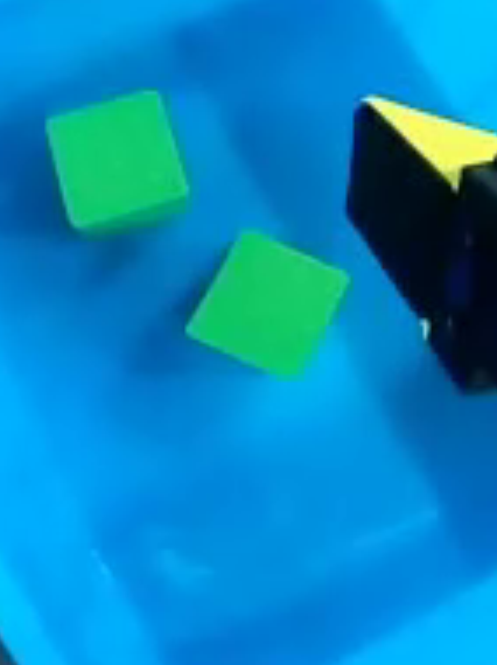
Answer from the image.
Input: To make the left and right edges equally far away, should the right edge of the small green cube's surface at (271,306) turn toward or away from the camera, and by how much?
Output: turn it 8° toward the camera
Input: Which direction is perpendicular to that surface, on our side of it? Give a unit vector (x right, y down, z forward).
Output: (0.11, -0.01, -0.99)
